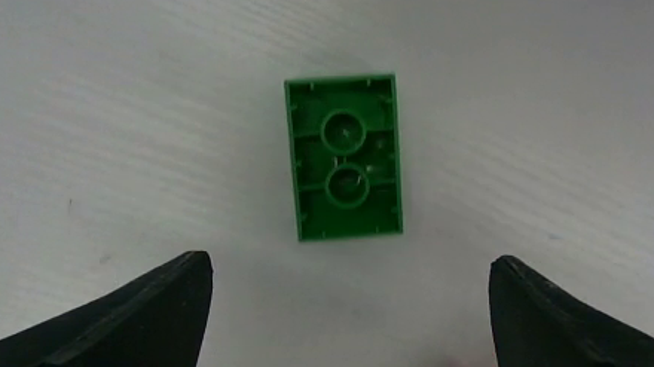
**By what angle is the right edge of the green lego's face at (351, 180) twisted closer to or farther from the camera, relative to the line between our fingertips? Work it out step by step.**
Normal (right, down, forward): [0.03, 0.19, -0.98]
Line between the fingertips: [1.00, 0.00, -0.07]
Result: farther by 6 degrees

